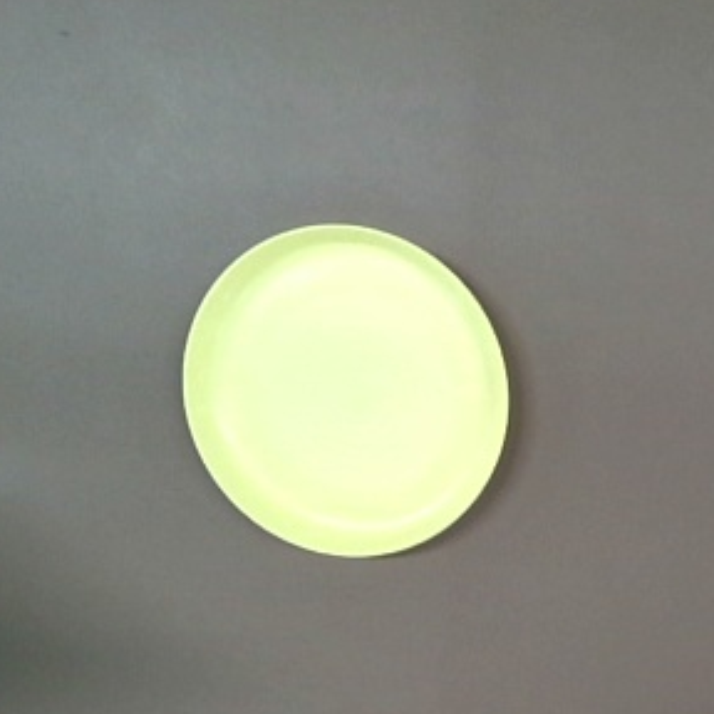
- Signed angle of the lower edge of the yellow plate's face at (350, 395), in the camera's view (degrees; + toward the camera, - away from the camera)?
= -5
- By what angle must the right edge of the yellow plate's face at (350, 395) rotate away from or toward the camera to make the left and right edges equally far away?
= Turn it 16 degrees away from the camera
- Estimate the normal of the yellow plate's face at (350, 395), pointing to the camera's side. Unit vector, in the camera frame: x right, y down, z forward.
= [-0.27, 0.05, -0.96]
